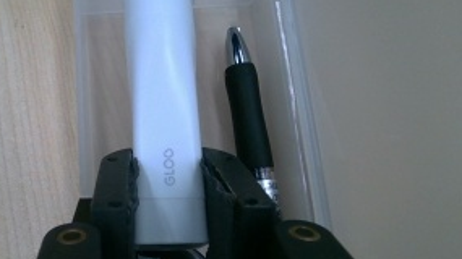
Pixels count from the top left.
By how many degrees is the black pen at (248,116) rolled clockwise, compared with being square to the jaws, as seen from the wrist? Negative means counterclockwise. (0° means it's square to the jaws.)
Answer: -8
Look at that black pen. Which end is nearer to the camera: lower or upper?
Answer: Lower
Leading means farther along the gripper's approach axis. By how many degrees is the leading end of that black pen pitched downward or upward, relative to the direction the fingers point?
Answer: 60° up
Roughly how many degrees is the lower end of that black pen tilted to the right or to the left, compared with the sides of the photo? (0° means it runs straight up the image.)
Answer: 11° right
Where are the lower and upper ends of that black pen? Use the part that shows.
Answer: (266,202) and (231,28)
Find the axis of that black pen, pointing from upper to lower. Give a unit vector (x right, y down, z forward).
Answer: x=0.18, y=0.96, z=-0.23
